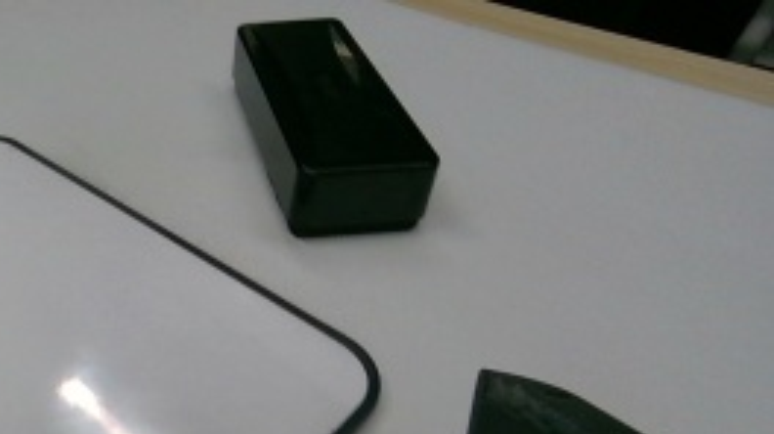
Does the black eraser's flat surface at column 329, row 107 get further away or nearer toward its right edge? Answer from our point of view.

Further away.

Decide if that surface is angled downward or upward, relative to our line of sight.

Up.

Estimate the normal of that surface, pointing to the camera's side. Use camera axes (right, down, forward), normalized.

(0.18, -0.79, -0.59)

